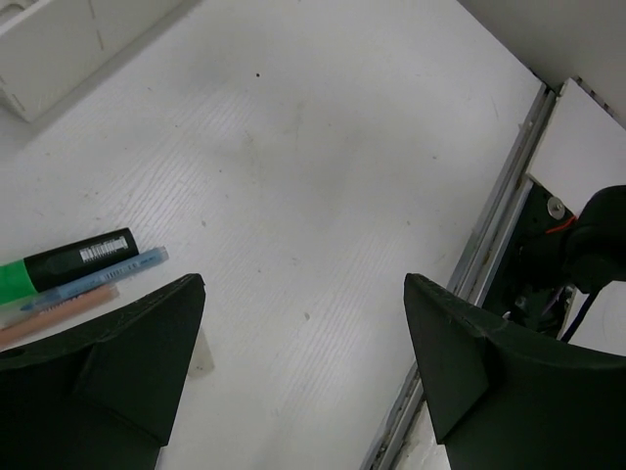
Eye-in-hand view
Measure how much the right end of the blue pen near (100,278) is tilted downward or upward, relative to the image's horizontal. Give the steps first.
Ends: right (167,252); left (21,310)
Result: 22° up

